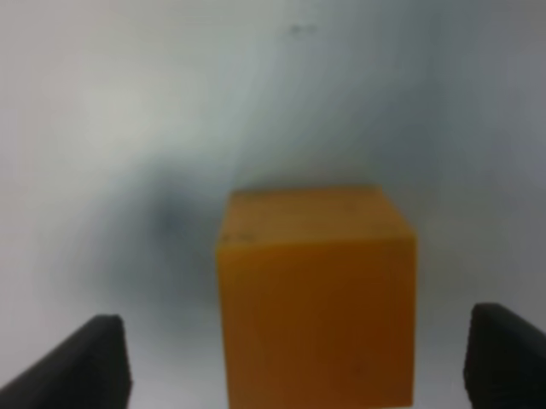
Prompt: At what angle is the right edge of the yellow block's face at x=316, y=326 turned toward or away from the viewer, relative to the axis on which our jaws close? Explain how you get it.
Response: Normal (right, down, forward): [0.04, 0.27, -0.96]
Line between the fingertips: [1.00, 0.01, 0.03]
Result: 1 degree away from the viewer

